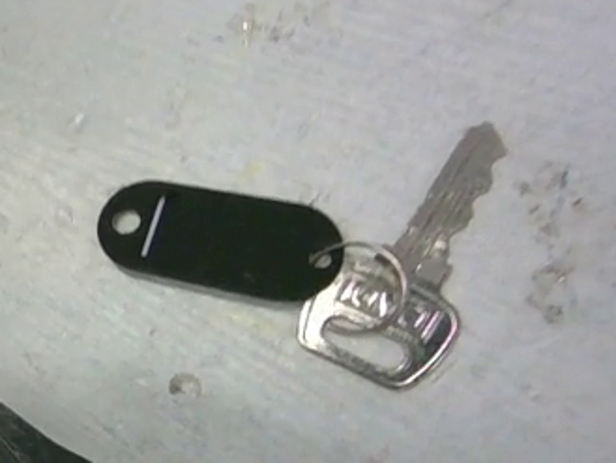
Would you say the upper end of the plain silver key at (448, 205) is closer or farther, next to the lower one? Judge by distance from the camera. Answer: Farther
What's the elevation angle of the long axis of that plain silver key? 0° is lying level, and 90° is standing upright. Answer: 2°
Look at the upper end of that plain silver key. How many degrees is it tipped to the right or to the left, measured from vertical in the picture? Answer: 29° to the right
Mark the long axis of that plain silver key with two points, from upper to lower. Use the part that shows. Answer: (492, 124) and (407, 280)
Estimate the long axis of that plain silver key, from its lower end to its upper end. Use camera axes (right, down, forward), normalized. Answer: [0.40, -0.88, 0.26]
